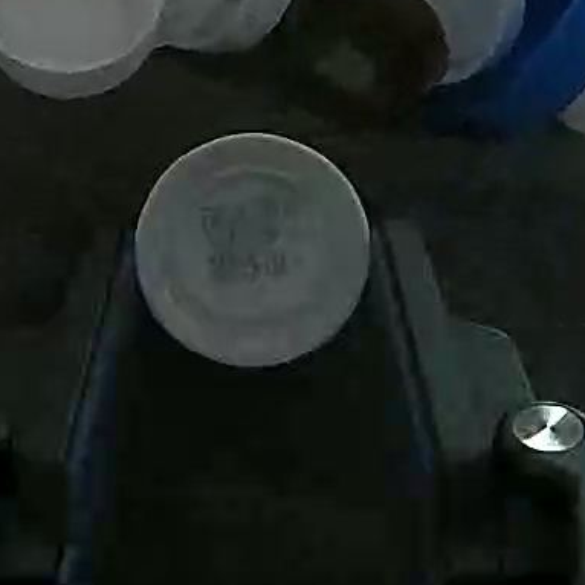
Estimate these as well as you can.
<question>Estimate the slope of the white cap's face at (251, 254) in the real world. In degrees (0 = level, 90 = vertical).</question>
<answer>23°</answer>
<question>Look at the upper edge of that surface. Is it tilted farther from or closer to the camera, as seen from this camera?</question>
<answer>farther from the camera</answer>
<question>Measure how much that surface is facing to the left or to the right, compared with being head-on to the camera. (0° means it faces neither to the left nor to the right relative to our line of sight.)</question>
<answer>to the right by 2°</answer>
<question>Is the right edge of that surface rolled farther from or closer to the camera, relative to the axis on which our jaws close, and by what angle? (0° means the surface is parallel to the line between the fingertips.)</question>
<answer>0°</answer>
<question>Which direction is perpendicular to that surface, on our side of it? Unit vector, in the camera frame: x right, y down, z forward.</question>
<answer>(0.07, -0.19, -0.98)</answer>
